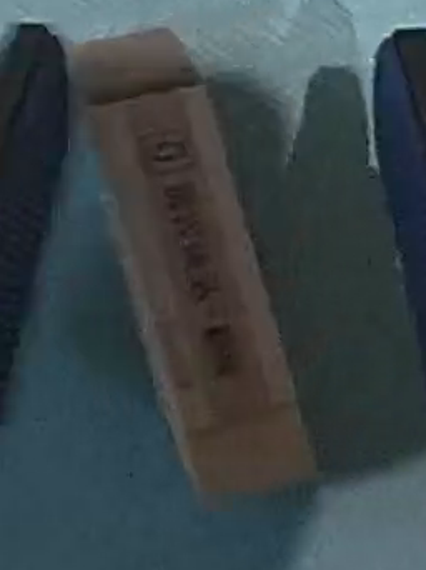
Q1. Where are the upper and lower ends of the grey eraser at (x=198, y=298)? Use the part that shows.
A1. (x=139, y=93) and (x=261, y=499)

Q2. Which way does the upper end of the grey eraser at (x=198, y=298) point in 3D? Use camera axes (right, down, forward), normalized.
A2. [-0.27, -0.96, -0.01]

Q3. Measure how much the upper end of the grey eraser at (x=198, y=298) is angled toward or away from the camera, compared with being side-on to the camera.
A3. toward by 1°

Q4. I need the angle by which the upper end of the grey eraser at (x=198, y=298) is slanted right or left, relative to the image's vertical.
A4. left by 17°

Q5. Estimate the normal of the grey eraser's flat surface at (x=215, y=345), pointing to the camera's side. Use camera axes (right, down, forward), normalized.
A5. [0.12, 0.00, -0.99]

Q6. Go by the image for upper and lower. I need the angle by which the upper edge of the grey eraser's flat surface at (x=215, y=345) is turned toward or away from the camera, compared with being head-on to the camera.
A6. toward by 3°

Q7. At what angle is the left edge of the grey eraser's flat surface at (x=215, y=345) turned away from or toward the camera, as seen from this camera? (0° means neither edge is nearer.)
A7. toward by 7°

